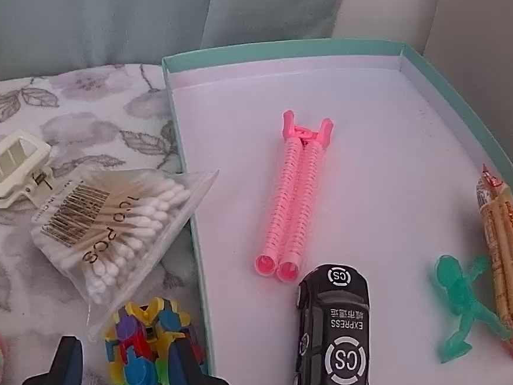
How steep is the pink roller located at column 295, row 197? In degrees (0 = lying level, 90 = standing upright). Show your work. Ends: lower column 276, row 279; upper column 308, row 114
Axis, upper to lower (right, down, forward): x=-0.22, y=0.74, z=-0.64
Up: x=0.18, y=-0.71, z=-0.68
Result: 8°
